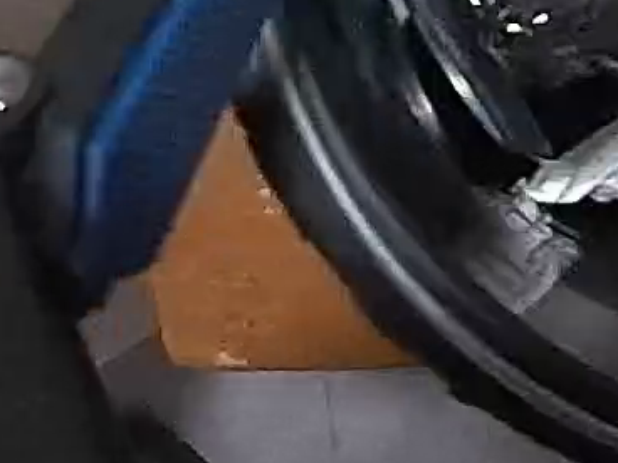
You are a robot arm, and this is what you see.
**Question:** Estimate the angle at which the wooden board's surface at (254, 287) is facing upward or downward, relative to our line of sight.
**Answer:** Downward by 12 degrees.

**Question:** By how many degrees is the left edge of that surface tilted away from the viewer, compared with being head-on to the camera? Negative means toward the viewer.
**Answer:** 11

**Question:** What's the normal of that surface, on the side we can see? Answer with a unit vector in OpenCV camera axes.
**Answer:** x=-0.14, y=0.15, z=-0.98

